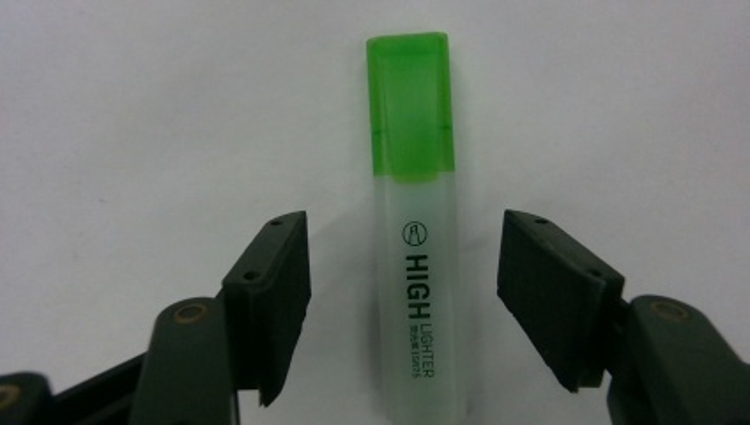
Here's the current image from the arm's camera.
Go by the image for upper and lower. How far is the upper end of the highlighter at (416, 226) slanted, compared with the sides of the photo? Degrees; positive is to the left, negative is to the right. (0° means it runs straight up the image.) 2
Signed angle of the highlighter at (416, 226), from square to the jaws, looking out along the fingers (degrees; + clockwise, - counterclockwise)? -2
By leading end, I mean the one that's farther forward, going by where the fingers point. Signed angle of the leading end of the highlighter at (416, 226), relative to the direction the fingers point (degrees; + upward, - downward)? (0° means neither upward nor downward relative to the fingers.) 74
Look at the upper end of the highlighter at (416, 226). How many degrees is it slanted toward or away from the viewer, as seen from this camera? 5 degrees toward the viewer
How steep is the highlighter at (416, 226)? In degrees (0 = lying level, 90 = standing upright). 4 degrees
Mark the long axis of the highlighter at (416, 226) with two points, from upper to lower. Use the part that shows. (409, 34) and (422, 424)
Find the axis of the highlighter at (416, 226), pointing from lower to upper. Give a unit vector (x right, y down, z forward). [-0.04, -1.00, -0.03]
